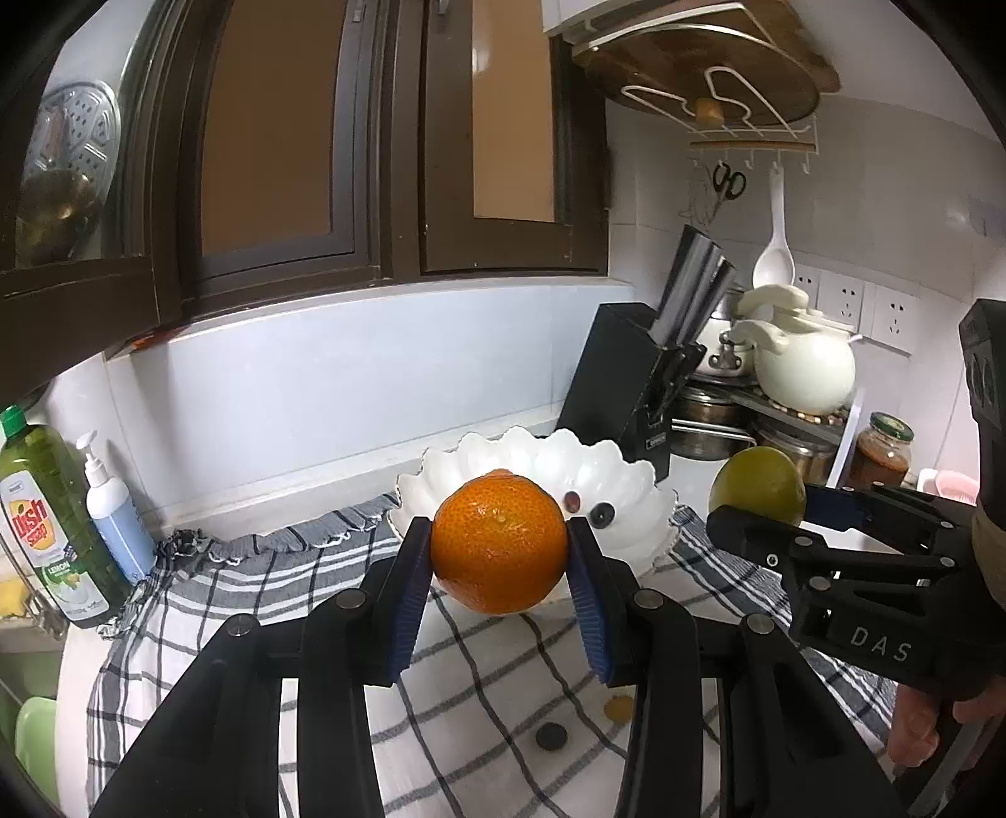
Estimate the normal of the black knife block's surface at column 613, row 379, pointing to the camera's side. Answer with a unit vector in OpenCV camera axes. [-0.84, 0.20, -0.50]
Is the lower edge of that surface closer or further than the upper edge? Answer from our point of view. Further.
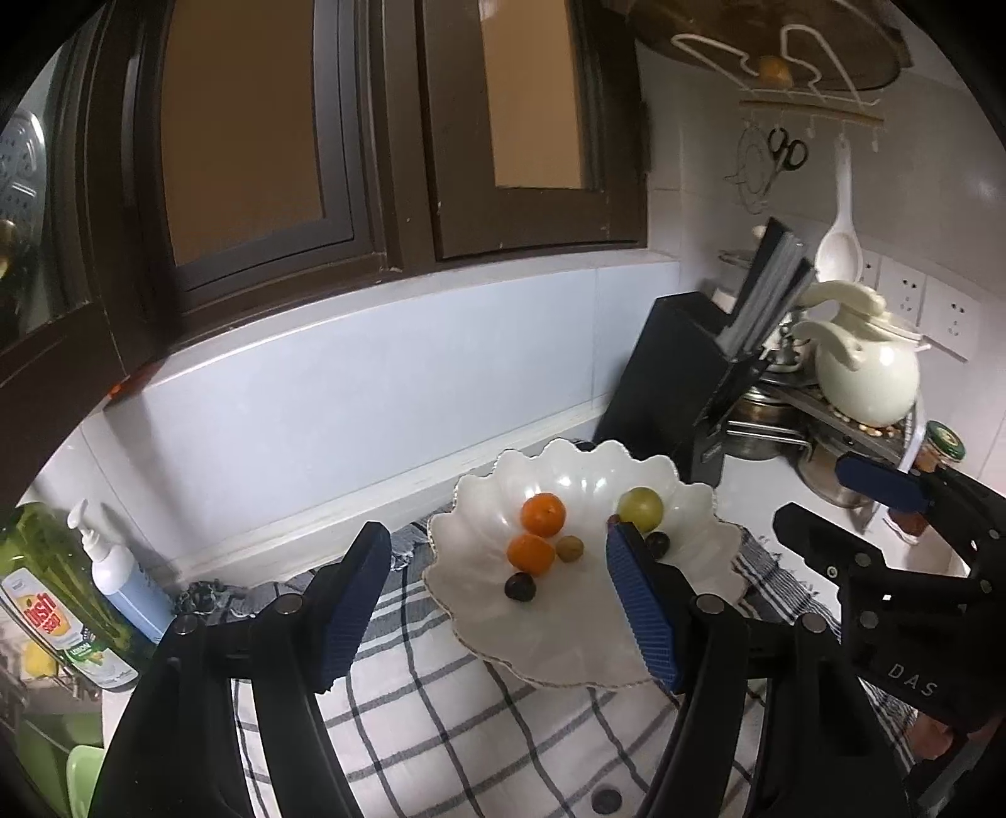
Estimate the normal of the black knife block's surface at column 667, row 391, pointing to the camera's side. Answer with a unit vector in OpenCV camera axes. [-0.86, 0.29, -0.42]
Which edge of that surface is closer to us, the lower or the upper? Upper.
